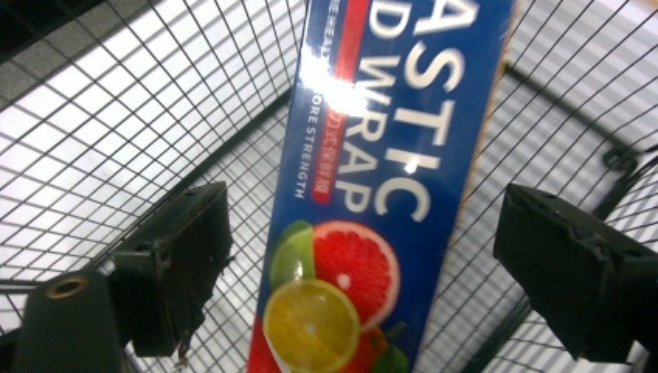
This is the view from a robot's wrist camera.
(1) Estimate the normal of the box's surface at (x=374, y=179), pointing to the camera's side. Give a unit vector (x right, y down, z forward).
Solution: (-0.13, 0.14, -0.98)
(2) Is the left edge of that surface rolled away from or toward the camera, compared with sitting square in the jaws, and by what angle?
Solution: 8° away from the camera
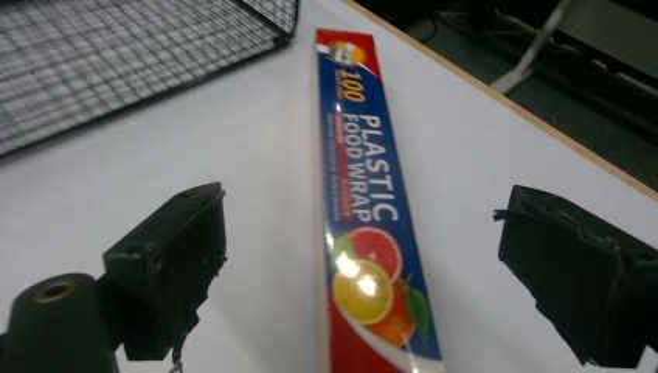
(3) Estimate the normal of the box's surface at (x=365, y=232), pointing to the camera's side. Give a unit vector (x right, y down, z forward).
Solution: (0.10, -0.58, -0.81)
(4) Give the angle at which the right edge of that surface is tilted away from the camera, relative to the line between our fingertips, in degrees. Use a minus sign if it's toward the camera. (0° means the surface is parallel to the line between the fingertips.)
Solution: 5
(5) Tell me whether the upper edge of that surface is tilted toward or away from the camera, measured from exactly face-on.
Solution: Away from the camera
